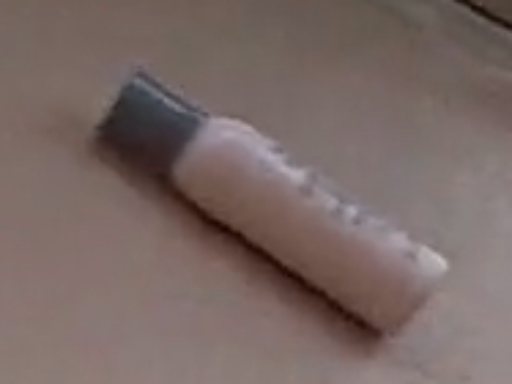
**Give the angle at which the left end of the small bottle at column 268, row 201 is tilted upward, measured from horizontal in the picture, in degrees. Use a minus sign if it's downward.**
34

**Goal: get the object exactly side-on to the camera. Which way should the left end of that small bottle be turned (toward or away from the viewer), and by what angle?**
turn it 2 degrees toward the viewer

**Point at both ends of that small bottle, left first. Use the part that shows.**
column 113, row 100 and column 420, row 309

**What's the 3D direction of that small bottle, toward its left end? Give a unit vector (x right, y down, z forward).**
x=-0.82, y=-0.57, z=0.04

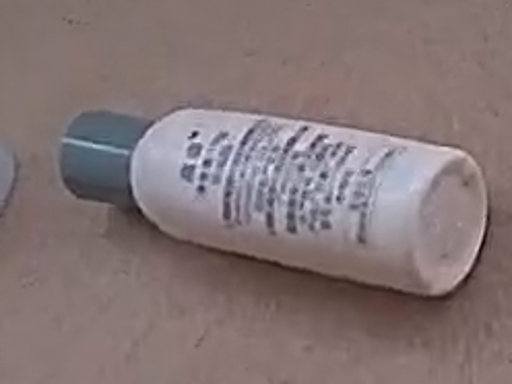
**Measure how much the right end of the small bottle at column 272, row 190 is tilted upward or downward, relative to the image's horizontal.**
12 degrees down

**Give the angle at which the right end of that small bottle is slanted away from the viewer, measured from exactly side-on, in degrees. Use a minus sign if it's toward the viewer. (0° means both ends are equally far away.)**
-40

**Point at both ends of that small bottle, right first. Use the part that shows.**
column 484, row 234 and column 60, row 146

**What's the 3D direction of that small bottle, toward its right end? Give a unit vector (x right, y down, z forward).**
x=0.75, y=0.16, z=-0.64

